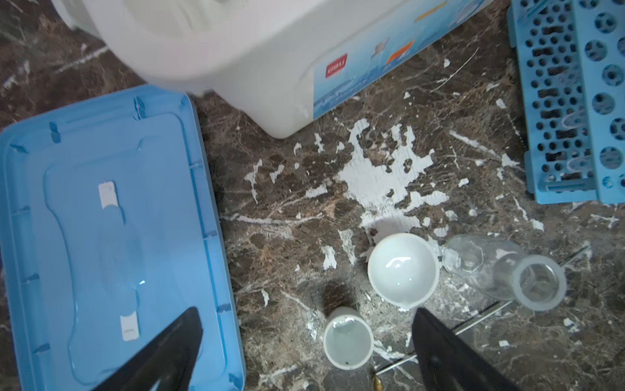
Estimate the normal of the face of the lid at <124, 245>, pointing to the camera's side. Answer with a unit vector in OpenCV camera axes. [-0.04, -0.04, -1.00]
